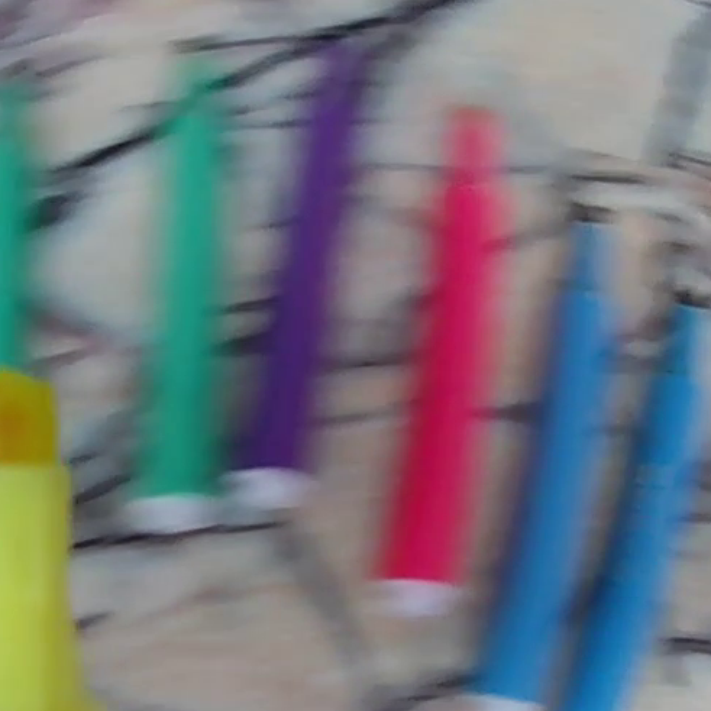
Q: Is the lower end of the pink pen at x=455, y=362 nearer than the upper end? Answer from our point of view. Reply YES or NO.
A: YES
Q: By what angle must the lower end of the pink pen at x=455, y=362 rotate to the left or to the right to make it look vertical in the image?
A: turn it 7 deg right
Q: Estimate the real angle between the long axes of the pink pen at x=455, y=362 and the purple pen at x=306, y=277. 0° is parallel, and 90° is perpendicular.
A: 1 deg
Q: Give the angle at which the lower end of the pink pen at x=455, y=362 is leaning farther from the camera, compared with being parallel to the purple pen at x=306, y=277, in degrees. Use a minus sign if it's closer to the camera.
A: 0
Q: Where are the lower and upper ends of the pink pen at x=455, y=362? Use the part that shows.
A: x=411, y=613 and x=476, y=109
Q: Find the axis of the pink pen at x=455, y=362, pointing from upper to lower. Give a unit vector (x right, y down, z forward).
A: x=-0.16, y=0.93, z=-0.32
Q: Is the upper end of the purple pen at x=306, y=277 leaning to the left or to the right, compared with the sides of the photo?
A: right
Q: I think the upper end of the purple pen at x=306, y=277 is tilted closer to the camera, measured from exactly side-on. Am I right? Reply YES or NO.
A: NO
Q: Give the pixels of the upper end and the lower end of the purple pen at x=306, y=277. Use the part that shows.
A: x=338, y=44 and x=261, y=511
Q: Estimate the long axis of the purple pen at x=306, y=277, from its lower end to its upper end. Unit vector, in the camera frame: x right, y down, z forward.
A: x=0.15, y=-0.93, z=0.33
